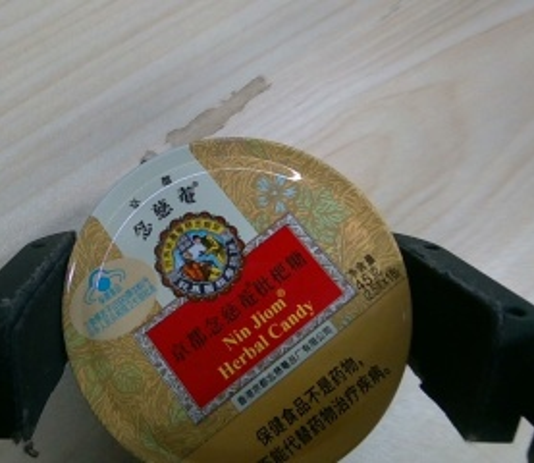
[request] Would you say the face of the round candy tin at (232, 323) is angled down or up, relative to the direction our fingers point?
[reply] Up
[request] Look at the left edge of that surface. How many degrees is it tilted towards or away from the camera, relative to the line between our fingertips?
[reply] 1° away from the camera
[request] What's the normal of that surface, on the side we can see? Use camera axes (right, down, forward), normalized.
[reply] (0.17, -0.15, -0.97)
